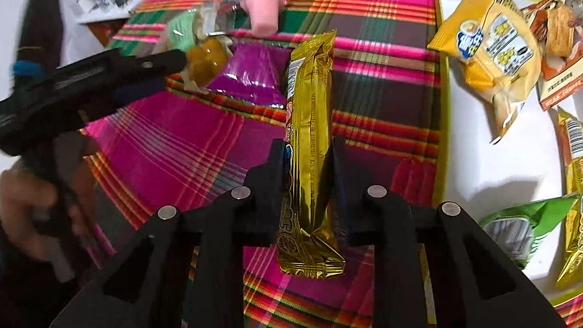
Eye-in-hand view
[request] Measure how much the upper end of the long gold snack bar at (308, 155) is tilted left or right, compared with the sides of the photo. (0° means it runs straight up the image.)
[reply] 2 deg right
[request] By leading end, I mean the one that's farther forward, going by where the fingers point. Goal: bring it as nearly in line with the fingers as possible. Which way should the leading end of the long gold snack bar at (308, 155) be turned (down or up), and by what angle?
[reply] Turn it 42 deg down
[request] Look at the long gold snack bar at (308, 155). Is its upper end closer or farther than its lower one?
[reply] Farther
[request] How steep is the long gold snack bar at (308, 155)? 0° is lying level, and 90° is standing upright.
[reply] 5 deg
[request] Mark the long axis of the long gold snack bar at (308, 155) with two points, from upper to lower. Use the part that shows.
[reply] (312, 30) and (303, 277)
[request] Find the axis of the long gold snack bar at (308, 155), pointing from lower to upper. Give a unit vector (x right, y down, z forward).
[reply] x=0.06, y=-0.97, z=0.24
